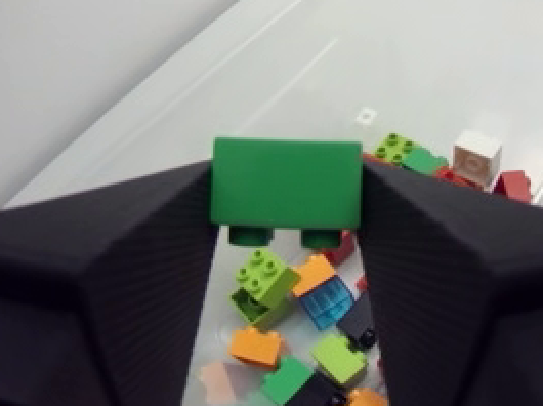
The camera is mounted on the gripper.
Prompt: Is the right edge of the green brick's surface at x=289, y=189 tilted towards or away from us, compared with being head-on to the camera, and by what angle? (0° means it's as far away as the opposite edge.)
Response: Towards us by 2 deg.

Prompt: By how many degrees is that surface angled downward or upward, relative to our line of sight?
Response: Downward by 4 deg.

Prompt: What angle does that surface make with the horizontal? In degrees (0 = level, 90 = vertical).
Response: 38 deg.

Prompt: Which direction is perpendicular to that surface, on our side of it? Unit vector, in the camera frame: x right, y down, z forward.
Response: x=-0.07, y=0.09, z=-0.99

